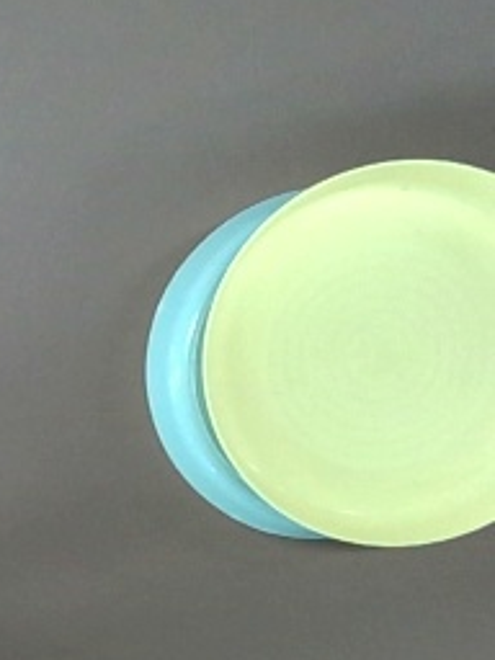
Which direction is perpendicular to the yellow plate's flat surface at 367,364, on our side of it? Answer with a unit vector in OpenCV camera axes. [0.43, -0.01, -0.90]
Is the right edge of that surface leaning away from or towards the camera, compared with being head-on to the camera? Away
